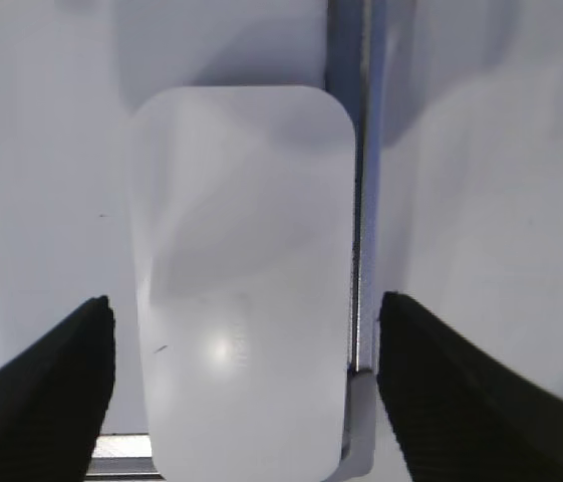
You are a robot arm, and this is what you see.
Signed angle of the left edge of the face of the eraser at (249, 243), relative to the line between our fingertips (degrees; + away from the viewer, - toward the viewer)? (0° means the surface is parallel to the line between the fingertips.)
-2
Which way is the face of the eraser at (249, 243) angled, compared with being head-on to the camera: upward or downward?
Down
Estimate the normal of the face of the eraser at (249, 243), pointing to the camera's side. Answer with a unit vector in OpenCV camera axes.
x=0.12, y=0.22, z=-0.97
